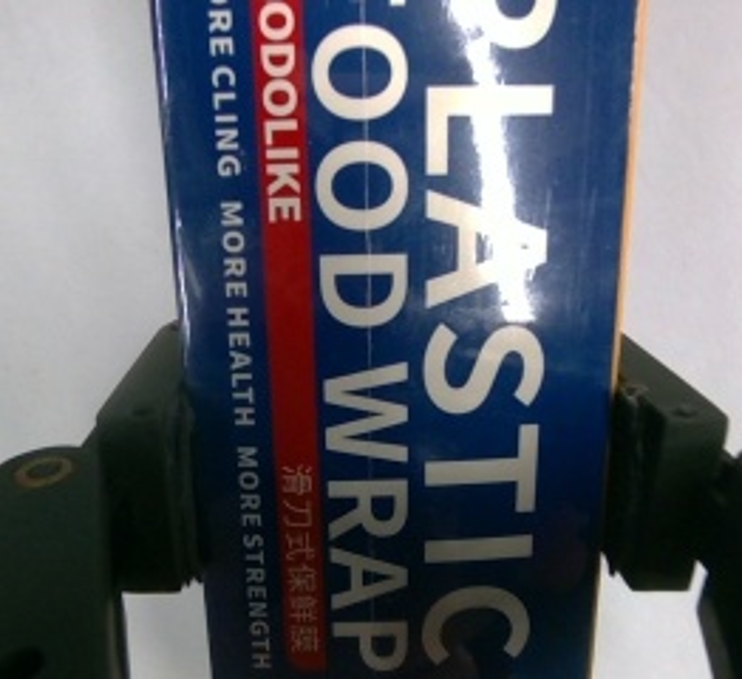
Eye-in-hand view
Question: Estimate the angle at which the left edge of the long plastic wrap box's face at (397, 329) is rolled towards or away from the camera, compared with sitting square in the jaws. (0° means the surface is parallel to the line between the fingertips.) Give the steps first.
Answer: Normal (right, down, forward): x=0.07, y=0.21, z=-0.97
Line between the fingertips: x=1.00, y=0.01, z=0.04
Result: Towards by 2°

